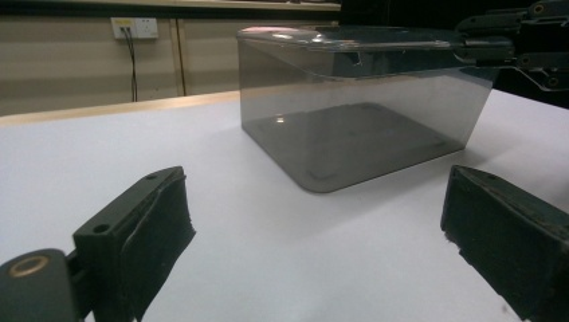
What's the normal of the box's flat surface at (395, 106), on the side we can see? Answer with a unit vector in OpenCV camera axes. x=0.48, y=0.49, z=-0.73
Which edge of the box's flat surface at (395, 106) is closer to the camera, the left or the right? Left.
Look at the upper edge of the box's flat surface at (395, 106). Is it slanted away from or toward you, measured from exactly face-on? Toward.
